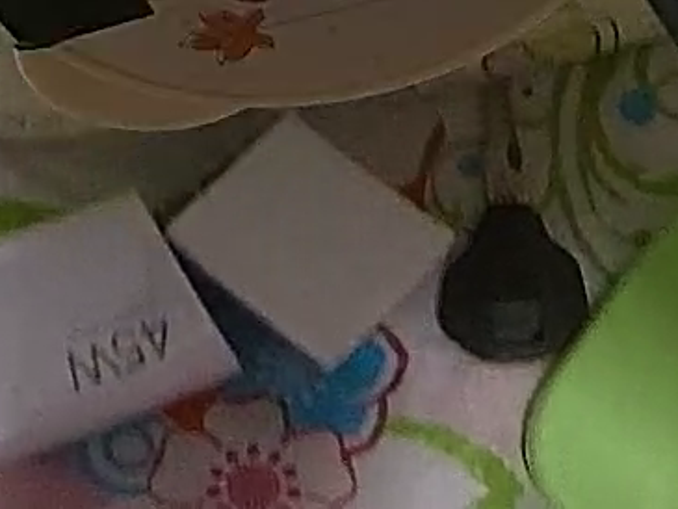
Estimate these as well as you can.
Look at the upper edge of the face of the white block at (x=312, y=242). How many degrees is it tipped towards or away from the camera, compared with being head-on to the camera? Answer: 8° away
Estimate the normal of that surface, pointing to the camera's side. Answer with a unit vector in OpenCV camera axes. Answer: x=0.04, y=-0.13, z=-0.99
